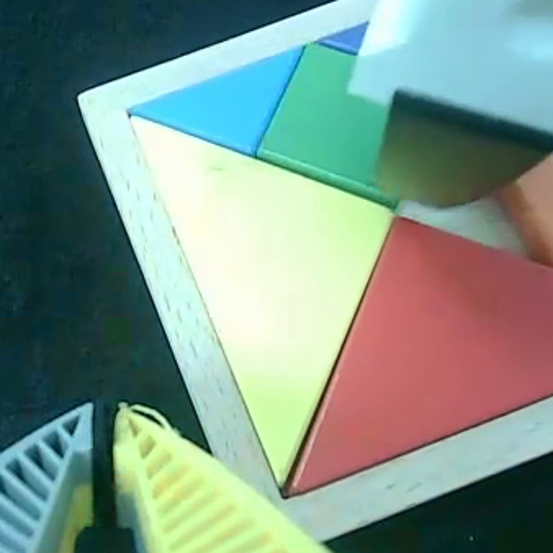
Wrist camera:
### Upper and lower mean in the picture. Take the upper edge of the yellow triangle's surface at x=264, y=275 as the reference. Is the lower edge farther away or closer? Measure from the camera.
Closer

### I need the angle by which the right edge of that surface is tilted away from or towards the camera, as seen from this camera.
Away from the camera by 5 degrees

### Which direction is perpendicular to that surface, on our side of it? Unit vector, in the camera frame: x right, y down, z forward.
(0.09, -0.39, -0.92)

